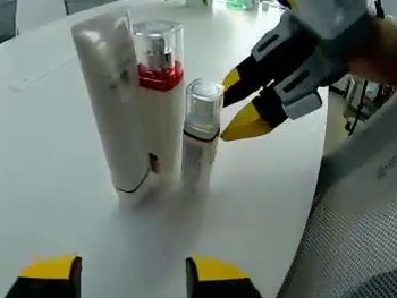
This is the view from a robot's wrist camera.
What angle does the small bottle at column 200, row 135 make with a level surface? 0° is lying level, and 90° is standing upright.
89 degrees
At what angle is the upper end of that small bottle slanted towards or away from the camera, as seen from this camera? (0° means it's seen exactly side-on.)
42 degrees towards the camera
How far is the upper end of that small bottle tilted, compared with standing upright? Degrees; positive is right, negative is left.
0
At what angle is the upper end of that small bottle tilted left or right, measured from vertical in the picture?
7 degrees right
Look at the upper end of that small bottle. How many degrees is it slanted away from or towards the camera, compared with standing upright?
1 degree away from the camera
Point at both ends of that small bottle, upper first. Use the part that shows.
column 206, row 80 and column 193, row 191
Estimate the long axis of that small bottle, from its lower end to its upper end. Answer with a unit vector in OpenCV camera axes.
(0.10, -0.73, -0.67)
